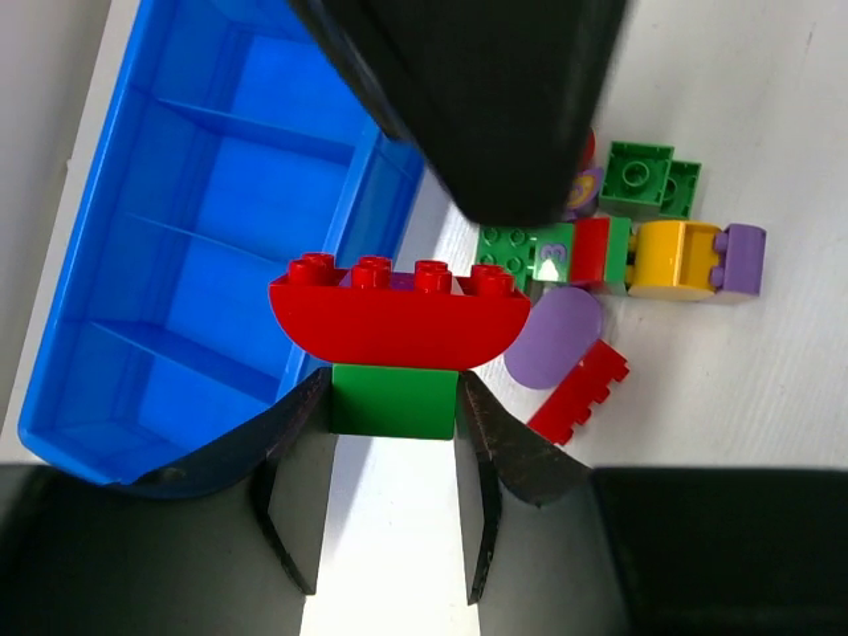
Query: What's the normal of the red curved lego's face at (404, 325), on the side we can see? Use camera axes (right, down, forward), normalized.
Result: (0.03, 0.25, -0.97)
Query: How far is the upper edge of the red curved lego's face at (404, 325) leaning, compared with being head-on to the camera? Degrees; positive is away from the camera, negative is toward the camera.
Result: -16
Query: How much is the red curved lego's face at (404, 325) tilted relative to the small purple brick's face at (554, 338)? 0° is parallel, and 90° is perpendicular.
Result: 27 deg
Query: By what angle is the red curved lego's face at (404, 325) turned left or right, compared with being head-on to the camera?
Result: 0 deg
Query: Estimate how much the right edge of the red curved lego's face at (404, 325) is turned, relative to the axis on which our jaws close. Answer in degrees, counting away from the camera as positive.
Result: 1
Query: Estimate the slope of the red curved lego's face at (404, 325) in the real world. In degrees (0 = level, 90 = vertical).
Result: 27 deg
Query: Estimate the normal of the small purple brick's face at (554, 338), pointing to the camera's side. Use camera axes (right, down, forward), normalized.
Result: (-0.32, -0.05, -0.95)
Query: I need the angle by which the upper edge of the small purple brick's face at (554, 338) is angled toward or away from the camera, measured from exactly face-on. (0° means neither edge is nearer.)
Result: 0 deg
